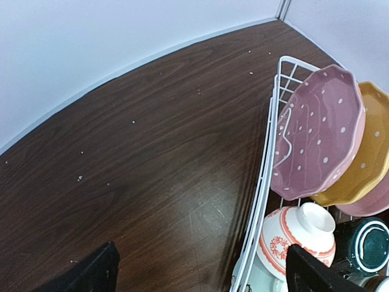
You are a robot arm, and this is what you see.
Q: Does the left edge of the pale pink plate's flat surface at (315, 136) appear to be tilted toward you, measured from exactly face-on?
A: nope
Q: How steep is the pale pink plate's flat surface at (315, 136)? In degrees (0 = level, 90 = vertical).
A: 73 degrees
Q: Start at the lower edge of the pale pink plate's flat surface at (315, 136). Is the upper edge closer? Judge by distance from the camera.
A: nope
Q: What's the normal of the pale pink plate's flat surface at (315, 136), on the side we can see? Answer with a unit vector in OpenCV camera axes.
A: [-0.92, -0.33, -0.19]
